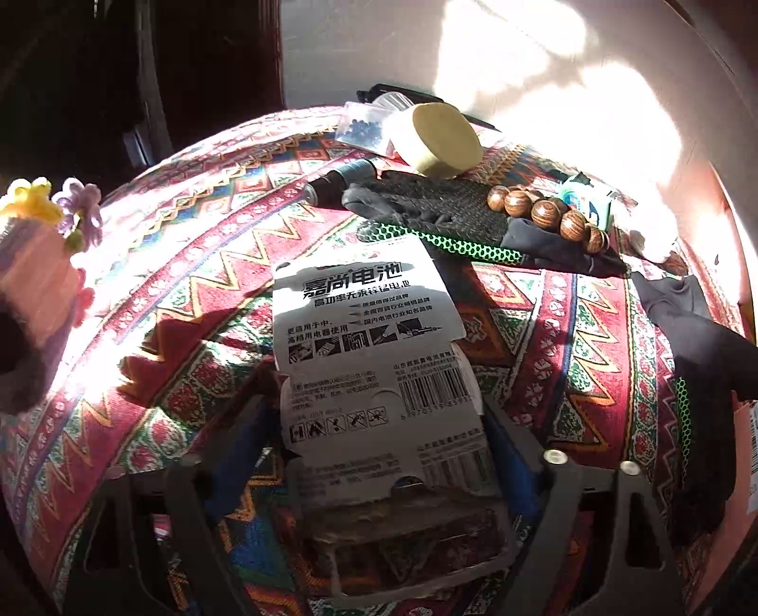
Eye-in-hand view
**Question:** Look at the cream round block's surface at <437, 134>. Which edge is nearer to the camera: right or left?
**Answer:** Left

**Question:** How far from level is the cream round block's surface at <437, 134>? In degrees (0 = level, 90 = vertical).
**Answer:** 40°

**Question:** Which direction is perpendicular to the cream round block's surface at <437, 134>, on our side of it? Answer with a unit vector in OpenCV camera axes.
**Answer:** (0.33, -0.04, -0.94)

